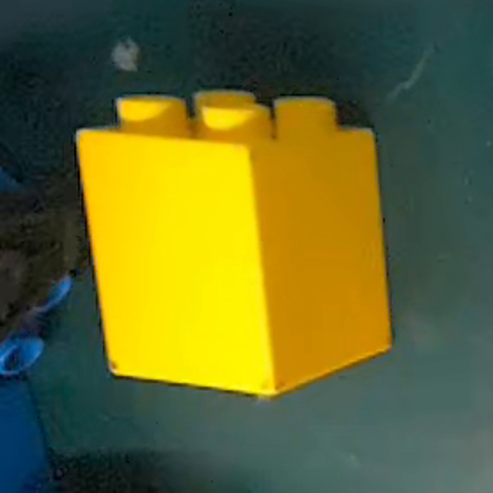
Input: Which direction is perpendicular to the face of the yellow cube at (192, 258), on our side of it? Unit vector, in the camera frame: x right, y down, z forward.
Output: x=-0.64, y=0.18, z=-0.75
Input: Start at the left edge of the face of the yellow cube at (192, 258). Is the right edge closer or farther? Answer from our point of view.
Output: closer
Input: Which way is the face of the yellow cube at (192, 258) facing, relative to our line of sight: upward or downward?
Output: down
